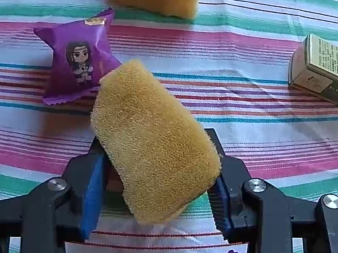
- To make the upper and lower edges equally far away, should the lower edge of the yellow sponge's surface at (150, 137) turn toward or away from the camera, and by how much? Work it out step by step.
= Normal (right, down, forward): [-0.17, -0.18, -0.97]
Result: turn it 8 deg away from the camera
